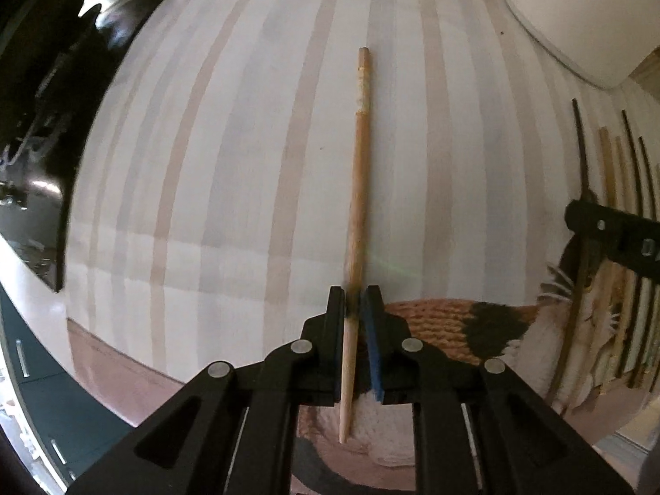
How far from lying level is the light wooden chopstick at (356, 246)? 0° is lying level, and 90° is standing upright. 0°
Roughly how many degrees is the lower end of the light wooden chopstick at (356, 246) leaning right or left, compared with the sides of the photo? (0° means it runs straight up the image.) 3° left
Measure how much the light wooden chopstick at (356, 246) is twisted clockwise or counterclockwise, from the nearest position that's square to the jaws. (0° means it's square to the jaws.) 3° clockwise
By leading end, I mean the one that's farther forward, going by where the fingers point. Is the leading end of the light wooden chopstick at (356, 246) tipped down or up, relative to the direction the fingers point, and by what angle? 67° up
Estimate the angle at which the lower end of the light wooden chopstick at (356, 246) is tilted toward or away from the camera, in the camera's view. 7° toward
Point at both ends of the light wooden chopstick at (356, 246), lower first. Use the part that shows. (343, 443) and (366, 47)
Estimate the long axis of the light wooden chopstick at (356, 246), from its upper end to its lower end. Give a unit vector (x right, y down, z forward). x=-0.07, y=1.00, z=-0.06
